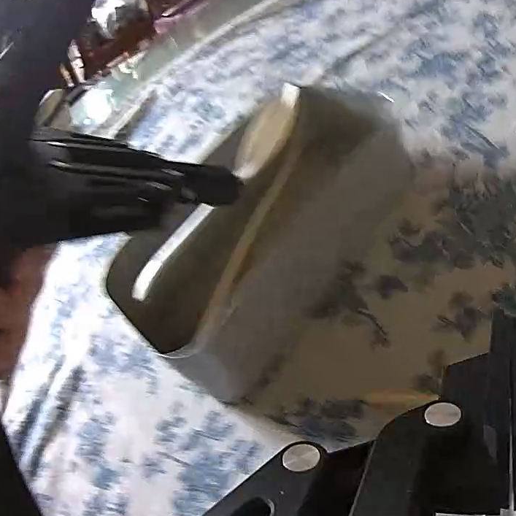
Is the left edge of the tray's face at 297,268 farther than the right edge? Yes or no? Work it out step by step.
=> Normal (right, down, forward): x=0.62, y=0.31, z=-0.72
Result: no
